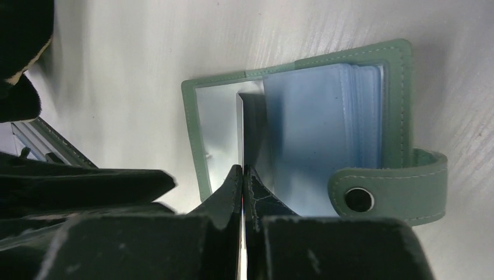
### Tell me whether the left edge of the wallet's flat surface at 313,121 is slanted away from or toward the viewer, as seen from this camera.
Away

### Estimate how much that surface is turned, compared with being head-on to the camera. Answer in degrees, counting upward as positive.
-9

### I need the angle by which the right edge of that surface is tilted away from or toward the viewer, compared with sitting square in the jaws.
35 degrees toward

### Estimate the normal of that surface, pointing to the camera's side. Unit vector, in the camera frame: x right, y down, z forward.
x=-0.58, y=0.21, z=-0.79

